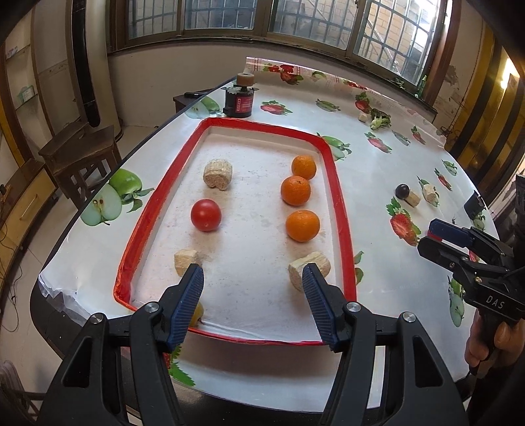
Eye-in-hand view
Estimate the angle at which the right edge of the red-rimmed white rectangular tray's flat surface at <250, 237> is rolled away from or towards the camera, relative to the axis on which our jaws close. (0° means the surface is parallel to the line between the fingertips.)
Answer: 6 degrees away
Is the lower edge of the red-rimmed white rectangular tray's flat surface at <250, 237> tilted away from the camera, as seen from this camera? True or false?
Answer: false
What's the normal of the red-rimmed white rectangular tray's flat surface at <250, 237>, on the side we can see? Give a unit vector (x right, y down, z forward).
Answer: (0.15, -0.61, -0.78)
